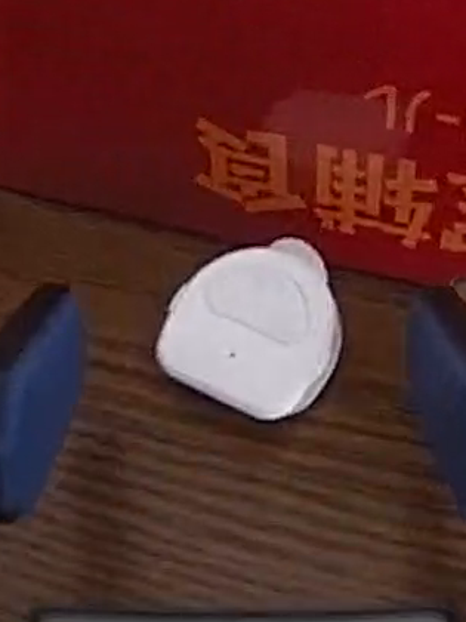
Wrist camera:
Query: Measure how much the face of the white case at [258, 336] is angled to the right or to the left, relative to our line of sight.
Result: 8° to the left
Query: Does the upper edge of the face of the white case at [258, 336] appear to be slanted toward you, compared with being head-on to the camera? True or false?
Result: false
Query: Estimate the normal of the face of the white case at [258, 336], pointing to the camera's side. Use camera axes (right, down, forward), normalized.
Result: (-0.15, -0.33, -0.93)
